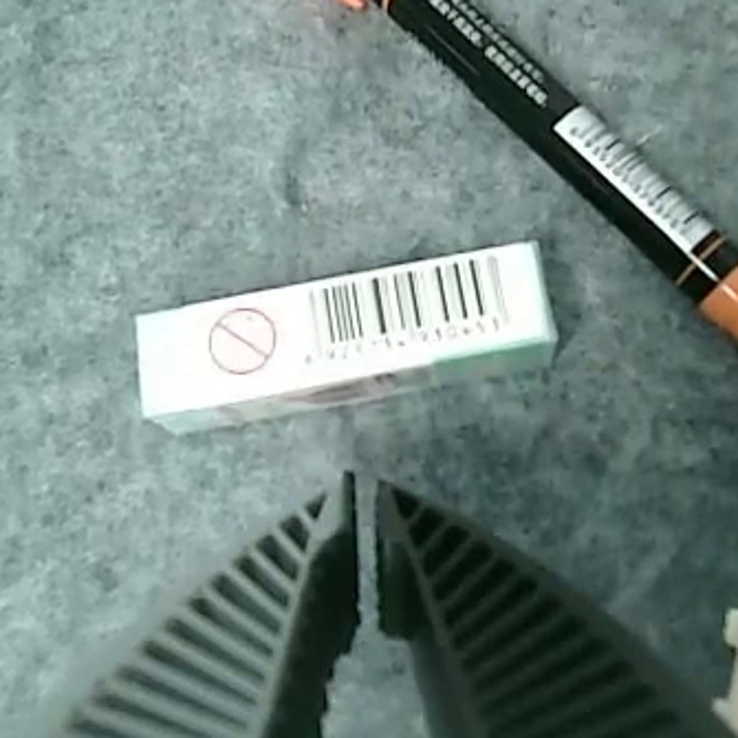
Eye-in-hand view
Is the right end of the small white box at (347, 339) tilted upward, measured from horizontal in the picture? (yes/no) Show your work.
Ends: right (549, 300); left (137, 379)
Result: yes
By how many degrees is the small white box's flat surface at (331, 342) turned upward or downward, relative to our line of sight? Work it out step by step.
Normal (right, down, forward): (-0.13, -0.22, -0.97)
Result: 14° upward
